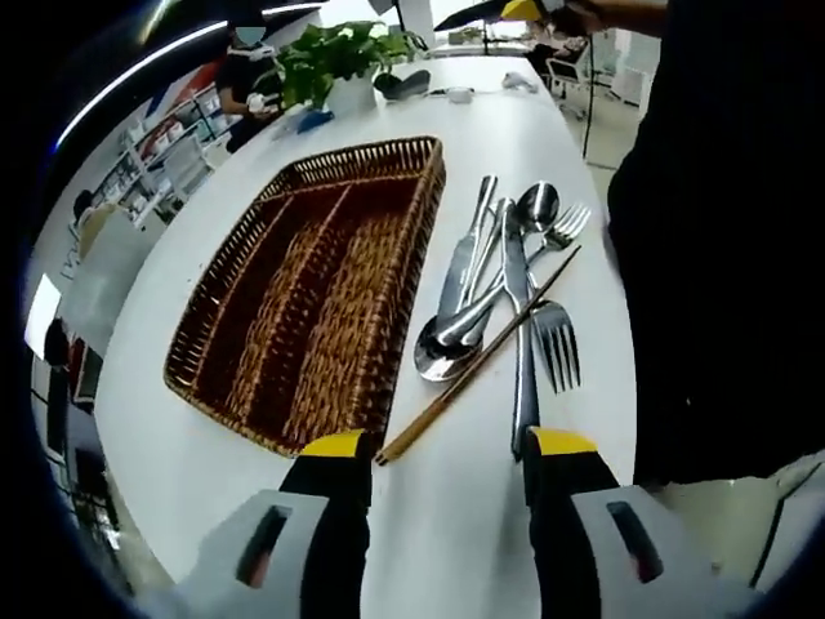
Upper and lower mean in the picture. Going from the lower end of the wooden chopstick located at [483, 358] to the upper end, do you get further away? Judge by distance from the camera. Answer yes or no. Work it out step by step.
Ends: upper [579, 244]; lower [378, 463]
Axis, lower to upper (right, down, forward): [0.72, -0.66, 0.21]
Result: Yes.
